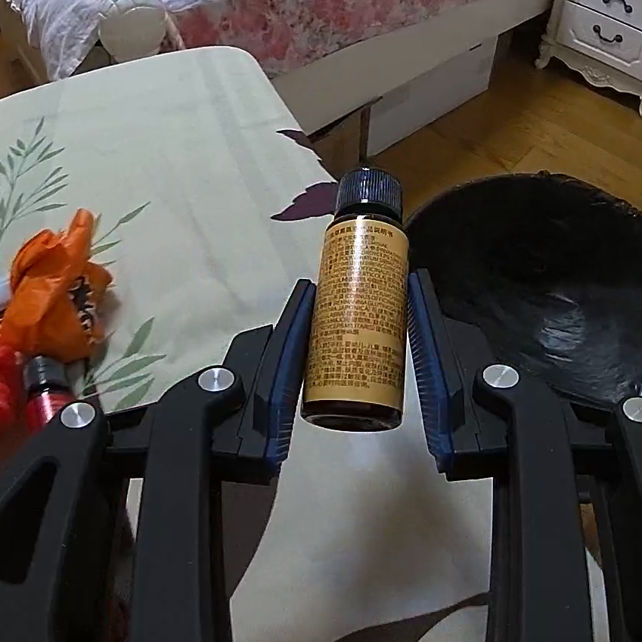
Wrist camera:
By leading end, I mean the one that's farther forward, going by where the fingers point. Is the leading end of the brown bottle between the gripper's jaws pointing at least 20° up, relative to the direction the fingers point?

Yes.

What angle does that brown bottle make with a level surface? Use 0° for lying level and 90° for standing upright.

9°.

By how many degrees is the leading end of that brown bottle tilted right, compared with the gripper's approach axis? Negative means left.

6

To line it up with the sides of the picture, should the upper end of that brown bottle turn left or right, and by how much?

Turn it 5° left.

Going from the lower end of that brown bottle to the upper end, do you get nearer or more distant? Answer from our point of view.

More distant.

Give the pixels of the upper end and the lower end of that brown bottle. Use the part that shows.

(372, 167) and (349, 431)

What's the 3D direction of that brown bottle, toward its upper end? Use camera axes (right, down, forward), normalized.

(0.12, -0.92, 0.36)

